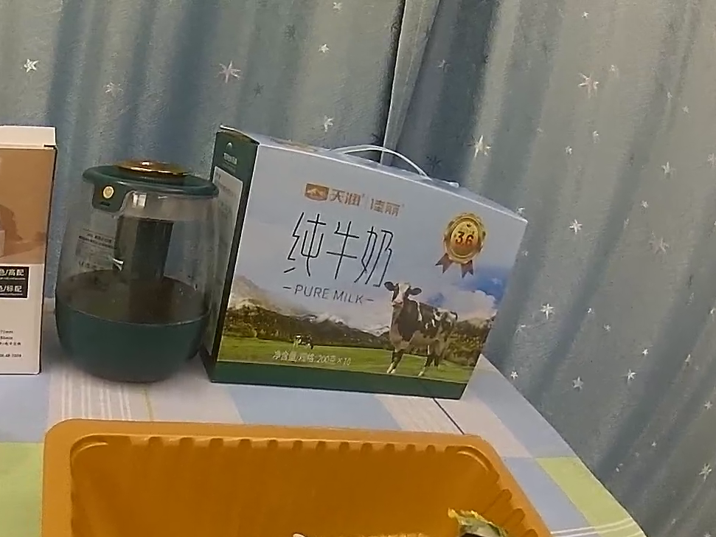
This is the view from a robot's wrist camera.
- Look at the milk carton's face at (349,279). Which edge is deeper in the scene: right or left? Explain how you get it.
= Normal (right, down, forward): x=0.43, y=0.32, z=-0.84
Result: the right edge
